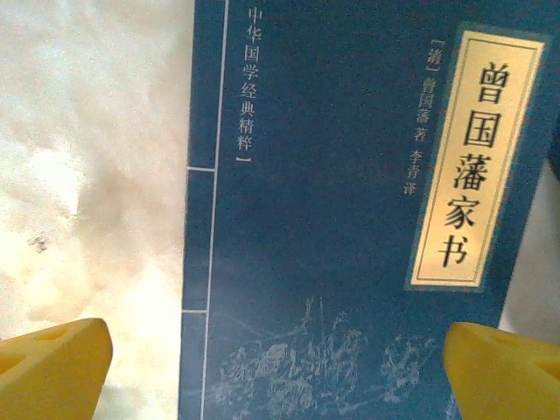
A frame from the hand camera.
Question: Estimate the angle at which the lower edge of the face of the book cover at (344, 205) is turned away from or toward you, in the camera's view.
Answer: Away from me by 14 degrees.

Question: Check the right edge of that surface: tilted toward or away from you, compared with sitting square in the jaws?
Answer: Away from me.

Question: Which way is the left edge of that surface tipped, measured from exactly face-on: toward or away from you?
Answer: Toward me.

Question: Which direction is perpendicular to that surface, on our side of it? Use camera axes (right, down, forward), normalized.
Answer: x=0.20, y=0.24, z=-0.95

